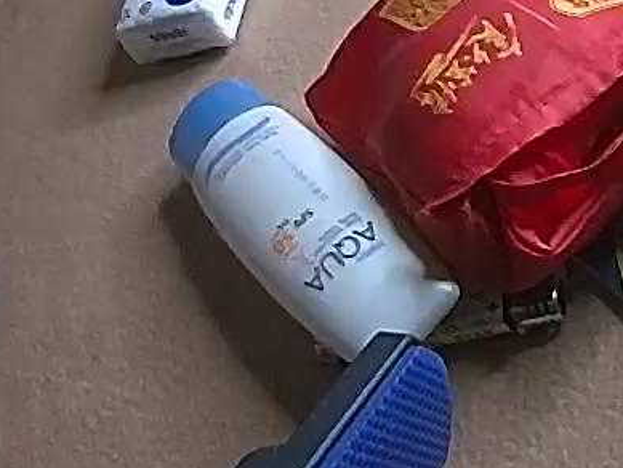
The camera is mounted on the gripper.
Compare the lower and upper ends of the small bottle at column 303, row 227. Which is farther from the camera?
Upper
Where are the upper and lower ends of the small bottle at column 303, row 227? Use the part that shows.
column 198, row 96 and column 417, row 351
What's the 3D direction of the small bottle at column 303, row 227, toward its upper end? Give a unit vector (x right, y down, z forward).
[-0.48, -0.52, 0.70]
